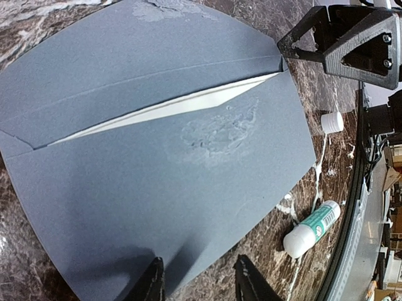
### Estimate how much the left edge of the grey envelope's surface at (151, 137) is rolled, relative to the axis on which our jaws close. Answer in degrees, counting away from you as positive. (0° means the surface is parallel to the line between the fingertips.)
-33

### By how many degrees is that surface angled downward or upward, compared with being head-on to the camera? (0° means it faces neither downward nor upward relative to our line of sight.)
11 degrees up.

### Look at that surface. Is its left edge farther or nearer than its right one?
Nearer.

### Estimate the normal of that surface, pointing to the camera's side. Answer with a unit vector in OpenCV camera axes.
(0.56, -0.13, -0.82)

